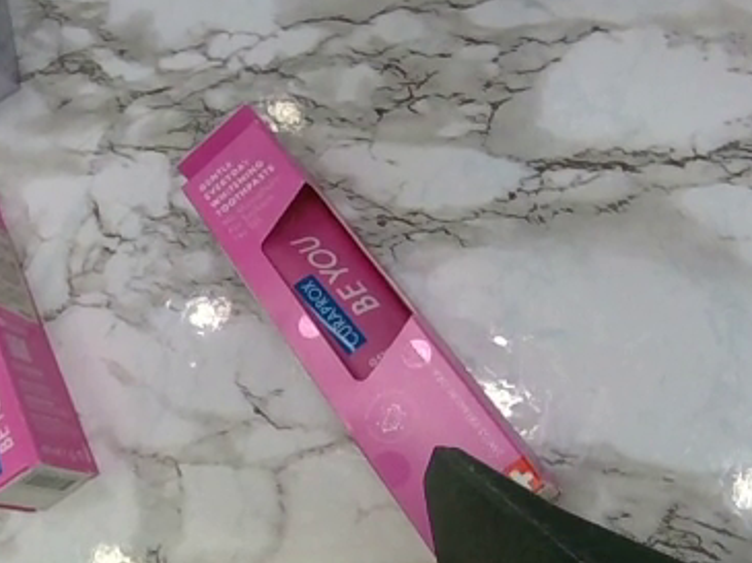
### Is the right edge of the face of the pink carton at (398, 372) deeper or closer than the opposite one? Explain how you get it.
Normal (right, down, forward): x=-0.31, y=-0.31, z=-0.90
Result: Closer.

